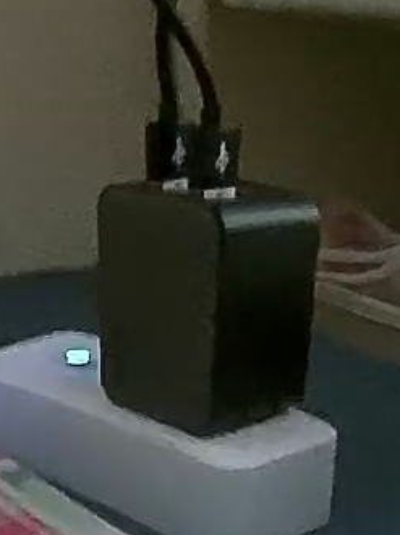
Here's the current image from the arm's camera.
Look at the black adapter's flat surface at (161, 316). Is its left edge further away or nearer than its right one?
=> Further away.
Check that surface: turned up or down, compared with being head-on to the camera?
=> Down.
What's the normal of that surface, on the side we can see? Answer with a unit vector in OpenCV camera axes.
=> (-0.64, 0.16, -0.75)
